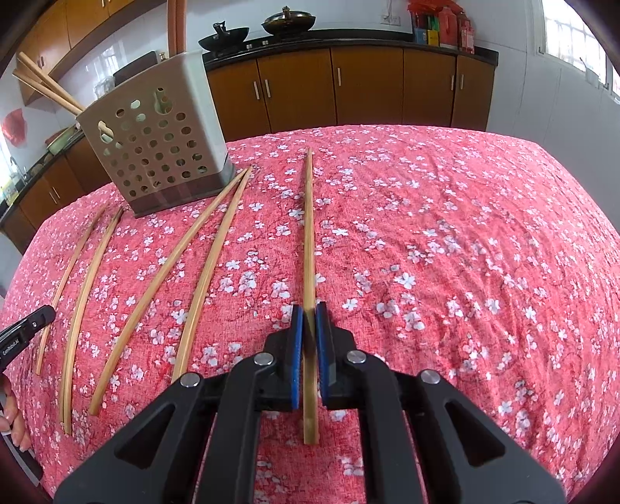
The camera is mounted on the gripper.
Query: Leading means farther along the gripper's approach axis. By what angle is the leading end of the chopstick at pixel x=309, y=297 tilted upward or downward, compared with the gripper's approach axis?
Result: upward by 35°
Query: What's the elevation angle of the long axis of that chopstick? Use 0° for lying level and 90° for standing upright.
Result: 0°
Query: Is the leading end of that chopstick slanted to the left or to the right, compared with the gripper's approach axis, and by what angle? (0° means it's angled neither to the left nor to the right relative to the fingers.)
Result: 0°
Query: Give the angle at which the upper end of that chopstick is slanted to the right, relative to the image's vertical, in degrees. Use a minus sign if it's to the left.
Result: 0
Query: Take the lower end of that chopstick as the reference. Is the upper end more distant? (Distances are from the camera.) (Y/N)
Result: Y
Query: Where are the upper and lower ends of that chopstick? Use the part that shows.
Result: x=308, y=149 and x=310, y=444
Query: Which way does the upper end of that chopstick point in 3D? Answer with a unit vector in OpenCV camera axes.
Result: x=-0.01, y=-0.76, z=0.65
